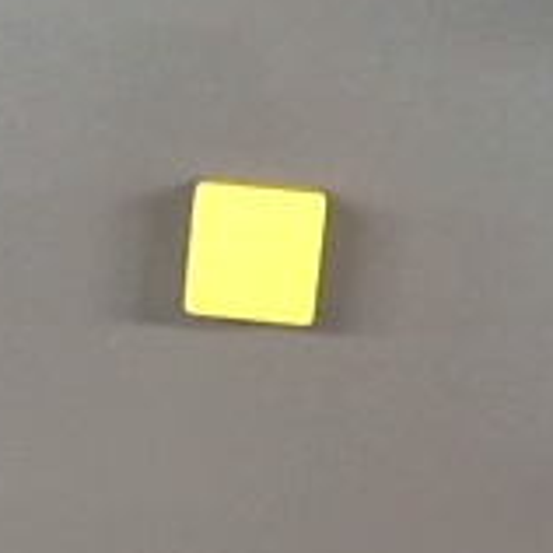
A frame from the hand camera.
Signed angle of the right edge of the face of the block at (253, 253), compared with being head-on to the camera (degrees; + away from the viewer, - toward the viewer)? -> 4
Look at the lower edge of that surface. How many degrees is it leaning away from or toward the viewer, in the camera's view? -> Away from the viewer by 4°
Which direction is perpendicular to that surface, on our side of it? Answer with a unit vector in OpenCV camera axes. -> (0.08, 0.09, -0.99)
